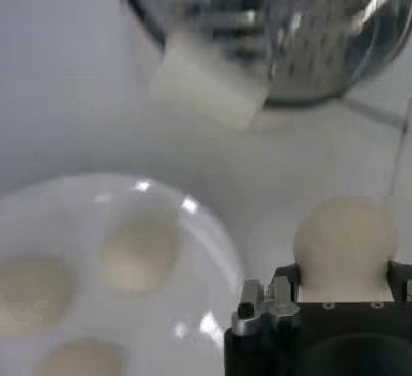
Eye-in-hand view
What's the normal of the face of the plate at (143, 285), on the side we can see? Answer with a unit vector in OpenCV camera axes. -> [0.13, -0.01, -0.99]
